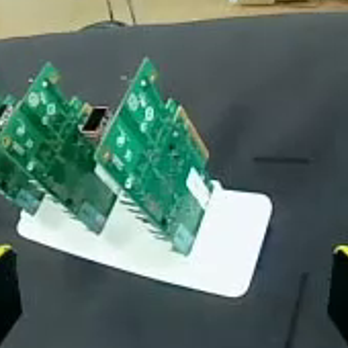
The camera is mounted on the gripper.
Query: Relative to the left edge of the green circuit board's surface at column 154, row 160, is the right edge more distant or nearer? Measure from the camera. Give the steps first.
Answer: Normal (right, down, forward): (0.85, 0.11, -0.51)
Result: more distant
